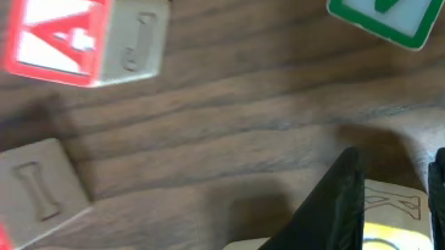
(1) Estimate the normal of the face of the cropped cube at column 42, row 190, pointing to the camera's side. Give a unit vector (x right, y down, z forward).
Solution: (0.80, -0.41, -0.44)
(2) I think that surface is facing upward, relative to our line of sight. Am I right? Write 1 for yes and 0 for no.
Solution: 1
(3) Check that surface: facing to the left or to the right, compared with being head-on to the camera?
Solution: To the right.
